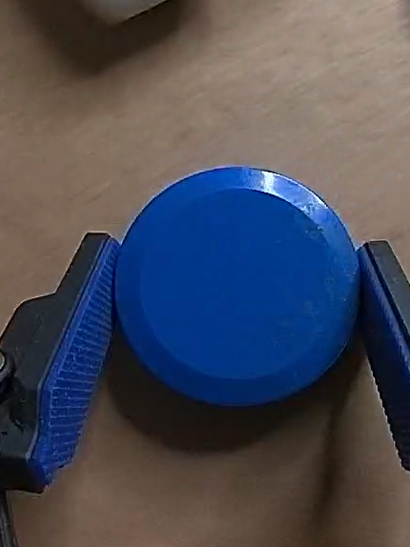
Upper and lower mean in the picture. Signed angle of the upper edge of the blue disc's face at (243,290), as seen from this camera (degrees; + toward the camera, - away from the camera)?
-5
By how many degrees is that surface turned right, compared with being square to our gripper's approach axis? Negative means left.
1
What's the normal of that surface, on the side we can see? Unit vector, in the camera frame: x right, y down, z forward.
(-0.03, -0.11, -0.99)
